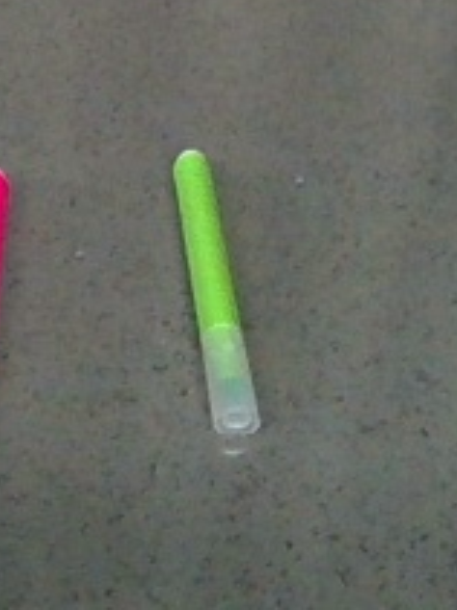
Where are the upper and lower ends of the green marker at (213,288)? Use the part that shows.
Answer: (189,150) and (238,435)
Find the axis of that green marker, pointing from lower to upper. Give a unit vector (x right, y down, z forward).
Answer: x=-0.12, y=-0.73, z=0.68
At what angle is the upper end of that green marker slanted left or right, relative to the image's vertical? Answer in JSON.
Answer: {"direction": "left", "degrees": 10}
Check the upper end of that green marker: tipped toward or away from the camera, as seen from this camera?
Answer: away
